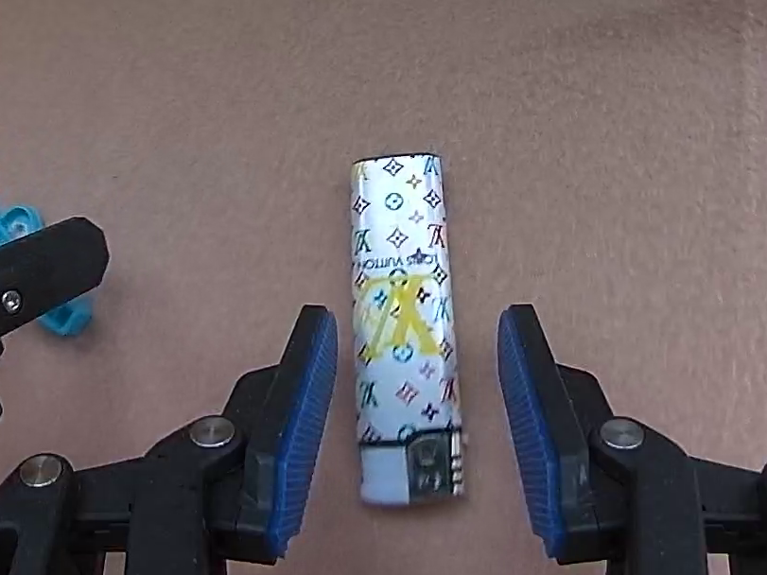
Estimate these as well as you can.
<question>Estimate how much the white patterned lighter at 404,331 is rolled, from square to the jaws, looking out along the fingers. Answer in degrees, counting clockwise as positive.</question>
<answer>-4</answer>
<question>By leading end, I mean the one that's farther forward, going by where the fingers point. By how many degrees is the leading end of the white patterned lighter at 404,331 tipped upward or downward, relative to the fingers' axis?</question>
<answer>51 degrees up</answer>
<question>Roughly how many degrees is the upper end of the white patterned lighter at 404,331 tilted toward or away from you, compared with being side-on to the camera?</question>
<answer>9 degrees away</answer>
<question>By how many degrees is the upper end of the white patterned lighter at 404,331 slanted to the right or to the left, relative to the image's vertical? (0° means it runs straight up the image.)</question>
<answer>3 degrees left</answer>
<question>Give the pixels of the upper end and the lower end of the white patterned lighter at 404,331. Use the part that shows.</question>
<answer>396,154 and 414,506</answer>
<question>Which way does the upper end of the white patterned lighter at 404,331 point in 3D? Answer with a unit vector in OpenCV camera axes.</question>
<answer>(-0.04, -0.98, 0.22)</answer>
